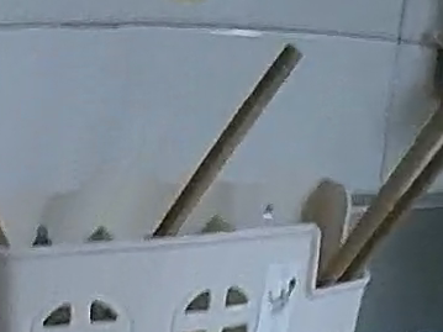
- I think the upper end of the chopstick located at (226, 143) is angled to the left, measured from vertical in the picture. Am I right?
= No.
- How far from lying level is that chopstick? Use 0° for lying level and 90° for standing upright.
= 59 degrees.
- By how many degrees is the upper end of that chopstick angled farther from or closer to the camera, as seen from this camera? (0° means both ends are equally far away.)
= 5 degrees closer to the camera.
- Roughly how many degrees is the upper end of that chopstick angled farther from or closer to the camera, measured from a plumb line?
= 6 degrees farther from the camera.
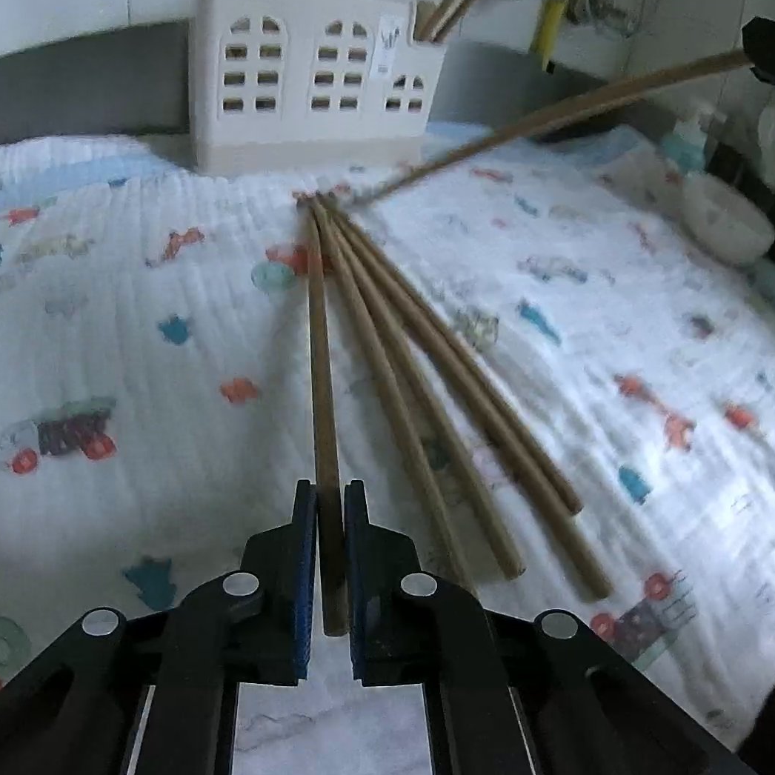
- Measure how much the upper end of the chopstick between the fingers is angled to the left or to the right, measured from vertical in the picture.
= 3 degrees to the left.
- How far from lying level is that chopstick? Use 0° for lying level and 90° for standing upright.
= 3 degrees.
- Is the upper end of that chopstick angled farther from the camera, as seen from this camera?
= Yes.
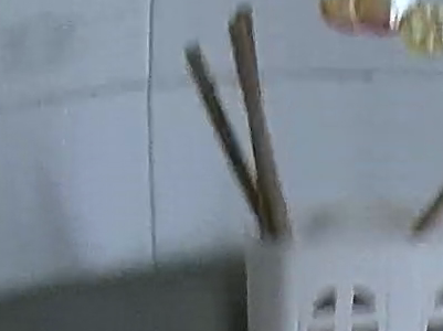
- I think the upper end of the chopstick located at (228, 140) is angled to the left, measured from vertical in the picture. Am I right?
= Yes.
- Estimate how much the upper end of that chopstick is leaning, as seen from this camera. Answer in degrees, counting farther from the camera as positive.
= -8
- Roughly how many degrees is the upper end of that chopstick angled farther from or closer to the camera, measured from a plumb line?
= 4 degrees closer to the camera.
